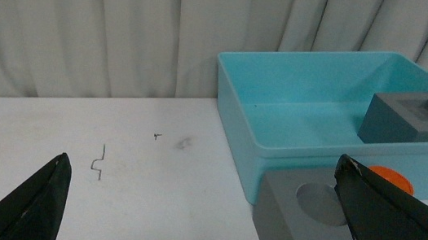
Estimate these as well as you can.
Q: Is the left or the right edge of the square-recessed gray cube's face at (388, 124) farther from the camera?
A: The left edge.
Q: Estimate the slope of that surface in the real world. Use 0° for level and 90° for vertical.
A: 89°.
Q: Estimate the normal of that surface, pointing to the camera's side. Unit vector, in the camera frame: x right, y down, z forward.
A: [-0.98, 0.06, -0.21]
